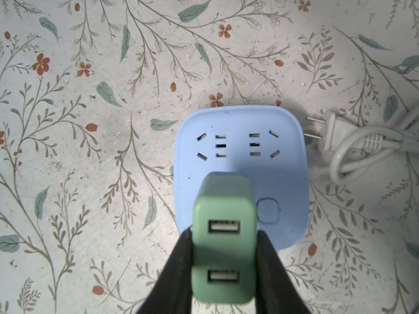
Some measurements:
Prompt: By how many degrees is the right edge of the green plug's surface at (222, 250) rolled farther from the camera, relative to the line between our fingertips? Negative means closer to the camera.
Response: -1

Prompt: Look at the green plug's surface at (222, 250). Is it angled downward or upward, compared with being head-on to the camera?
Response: down

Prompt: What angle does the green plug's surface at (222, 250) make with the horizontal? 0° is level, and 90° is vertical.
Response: 8 degrees

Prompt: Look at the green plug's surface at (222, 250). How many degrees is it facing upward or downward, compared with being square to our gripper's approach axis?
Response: up by 26 degrees

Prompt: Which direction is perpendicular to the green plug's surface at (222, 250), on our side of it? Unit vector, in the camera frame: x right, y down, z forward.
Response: x=-0.09, y=0.15, z=-0.98

